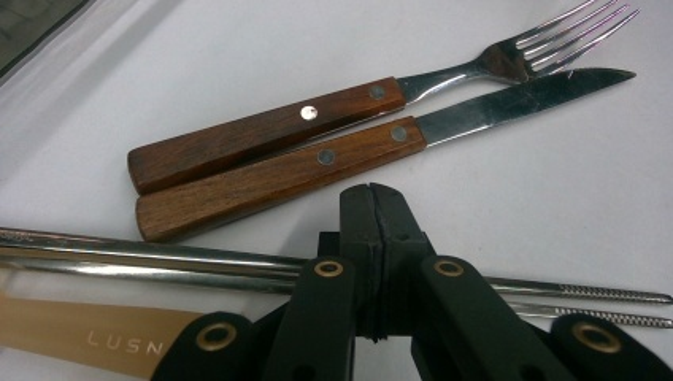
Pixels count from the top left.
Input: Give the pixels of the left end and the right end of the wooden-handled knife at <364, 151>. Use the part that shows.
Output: <137, 225> and <631, 64>
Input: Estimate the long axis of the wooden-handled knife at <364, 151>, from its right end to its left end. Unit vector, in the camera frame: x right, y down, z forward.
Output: x=-0.92, y=0.32, z=-0.23
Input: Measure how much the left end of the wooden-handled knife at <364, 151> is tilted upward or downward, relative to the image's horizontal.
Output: 18 degrees downward
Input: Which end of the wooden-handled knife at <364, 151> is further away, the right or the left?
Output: The right end
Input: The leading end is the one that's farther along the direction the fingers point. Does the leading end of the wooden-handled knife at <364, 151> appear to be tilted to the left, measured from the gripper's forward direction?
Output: No
